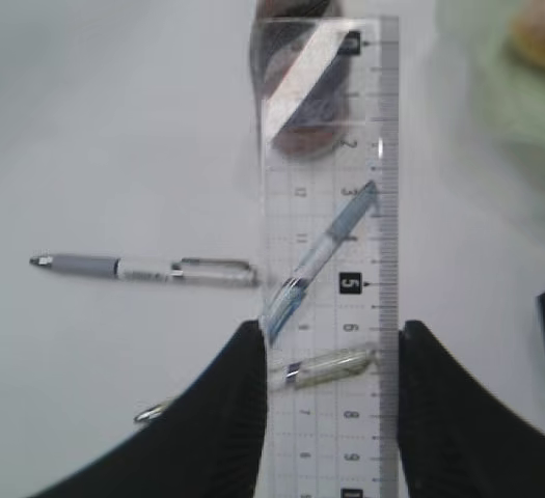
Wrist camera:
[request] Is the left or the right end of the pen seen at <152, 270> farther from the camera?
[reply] left
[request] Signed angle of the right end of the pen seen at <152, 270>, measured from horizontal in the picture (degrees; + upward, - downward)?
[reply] -3
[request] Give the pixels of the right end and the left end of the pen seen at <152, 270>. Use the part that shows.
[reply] <258, 276> and <30, 262>
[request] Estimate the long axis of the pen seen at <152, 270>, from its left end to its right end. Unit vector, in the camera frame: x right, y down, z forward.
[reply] (0.99, 0.06, -0.13)
